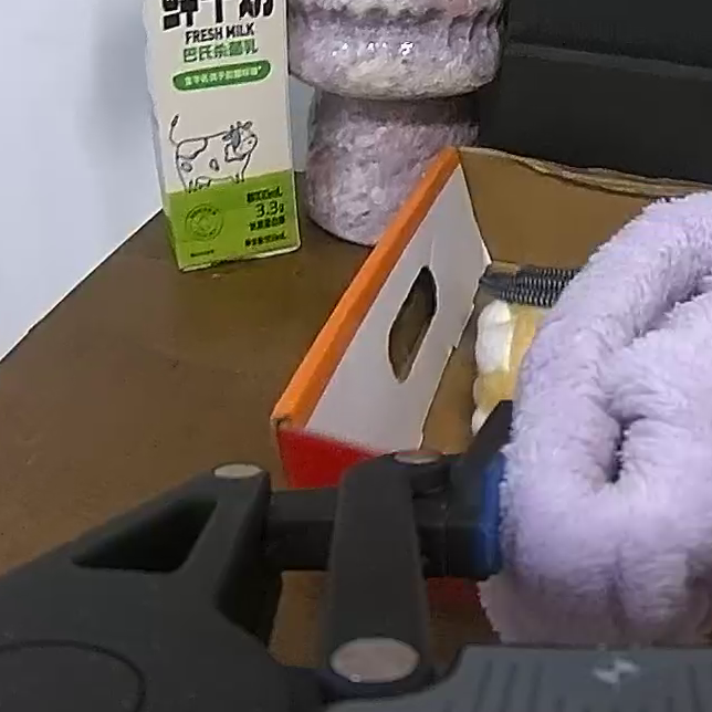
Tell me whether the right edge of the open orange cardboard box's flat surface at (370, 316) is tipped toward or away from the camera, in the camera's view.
Away

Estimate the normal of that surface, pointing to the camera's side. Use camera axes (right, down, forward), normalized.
(0.90, -0.06, -0.43)

